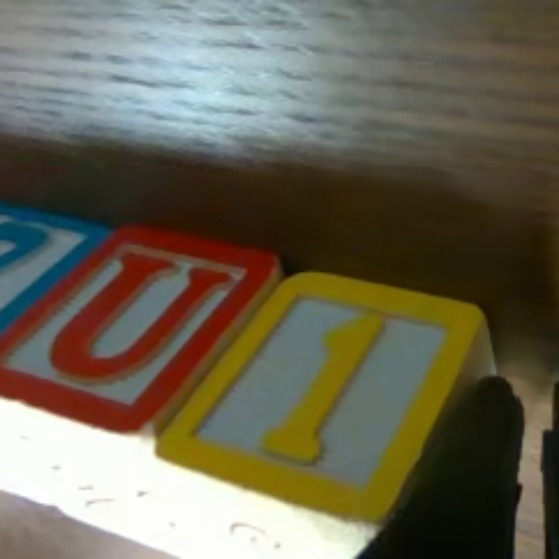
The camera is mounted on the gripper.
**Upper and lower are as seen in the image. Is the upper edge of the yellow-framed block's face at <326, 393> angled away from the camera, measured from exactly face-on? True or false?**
true

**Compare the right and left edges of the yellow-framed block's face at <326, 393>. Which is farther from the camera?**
left

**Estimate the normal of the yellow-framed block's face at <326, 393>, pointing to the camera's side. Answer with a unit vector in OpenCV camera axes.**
(-0.28, -0.68, -0.68)

